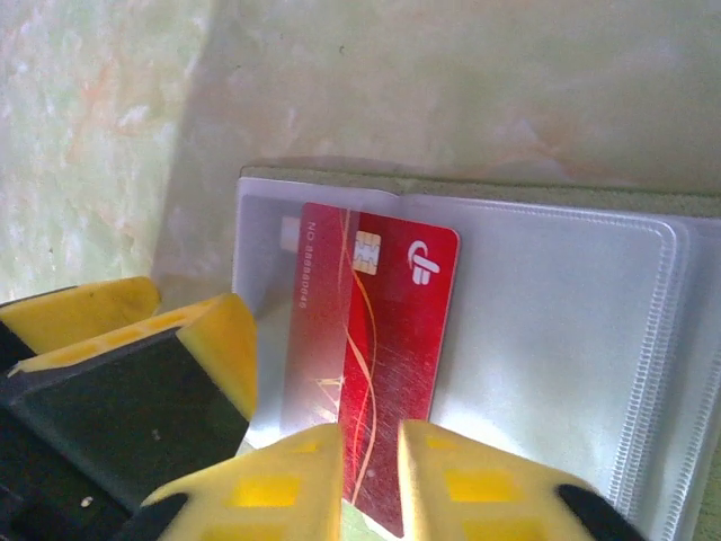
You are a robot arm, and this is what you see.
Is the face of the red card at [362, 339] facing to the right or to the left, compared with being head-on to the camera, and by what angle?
39° left
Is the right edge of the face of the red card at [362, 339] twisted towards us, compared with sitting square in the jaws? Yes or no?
Yes
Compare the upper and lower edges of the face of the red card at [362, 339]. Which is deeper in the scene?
Lower
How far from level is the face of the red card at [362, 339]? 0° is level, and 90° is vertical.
1°
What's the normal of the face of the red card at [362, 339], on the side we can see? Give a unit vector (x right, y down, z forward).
x=-0.62, y=0.07, z=-0.78
